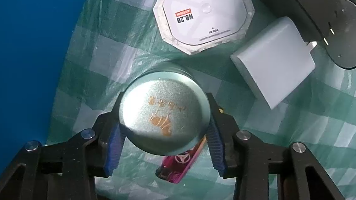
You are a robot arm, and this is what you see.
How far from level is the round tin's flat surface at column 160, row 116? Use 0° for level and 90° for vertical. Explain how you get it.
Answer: Normal (right, down, forward): [0.06, 0.12, -0.99]
Up: [0.00, 0.26, -0.97]
Result: 9°.
